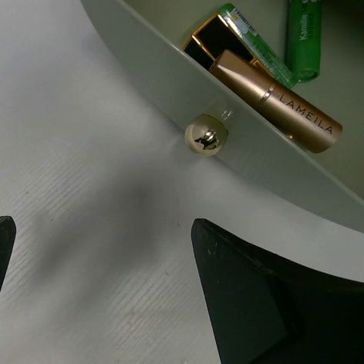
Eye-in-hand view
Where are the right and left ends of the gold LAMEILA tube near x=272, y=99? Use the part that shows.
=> x=332, y=145 and x=216, y=57
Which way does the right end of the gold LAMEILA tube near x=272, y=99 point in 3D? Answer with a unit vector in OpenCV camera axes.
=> x=0.79, y=0.57, z=0.23
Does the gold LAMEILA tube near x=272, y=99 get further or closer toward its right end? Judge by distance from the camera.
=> Further.
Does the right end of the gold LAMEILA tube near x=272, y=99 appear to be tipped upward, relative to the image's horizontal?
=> No.
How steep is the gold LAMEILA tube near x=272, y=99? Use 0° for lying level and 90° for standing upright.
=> 2°.
